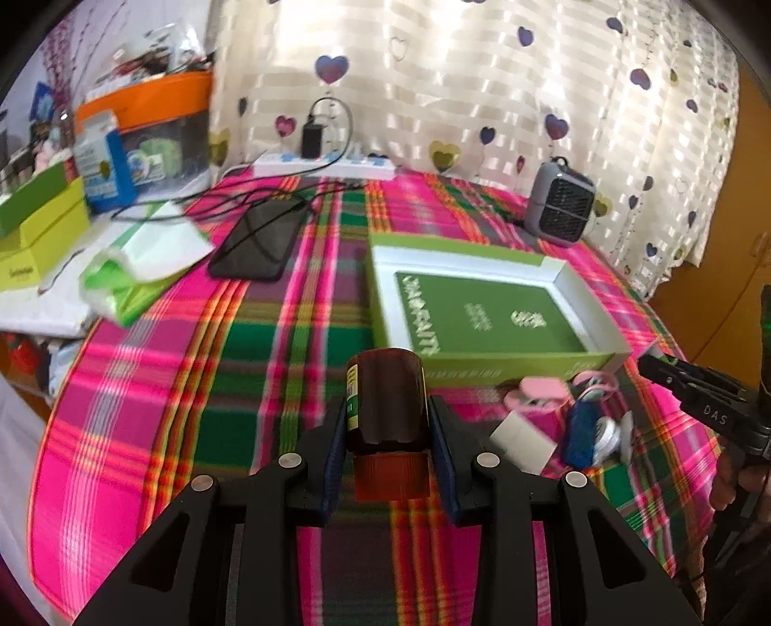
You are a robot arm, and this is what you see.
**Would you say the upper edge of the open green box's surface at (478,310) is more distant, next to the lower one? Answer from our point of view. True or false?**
true

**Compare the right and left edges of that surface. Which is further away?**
the right edge

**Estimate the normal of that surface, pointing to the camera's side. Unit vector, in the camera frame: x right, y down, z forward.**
x=0.16, y=-0.72, z=-0.67

